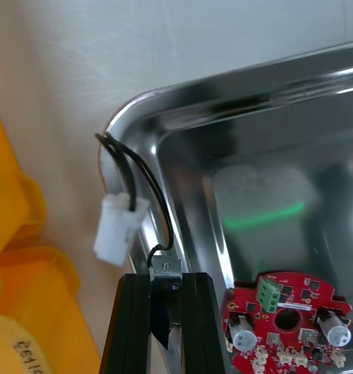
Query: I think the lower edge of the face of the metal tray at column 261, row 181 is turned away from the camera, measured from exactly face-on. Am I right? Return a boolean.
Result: True
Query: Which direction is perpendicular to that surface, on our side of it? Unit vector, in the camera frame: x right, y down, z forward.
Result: (-0.02, 0.42, -0.91)
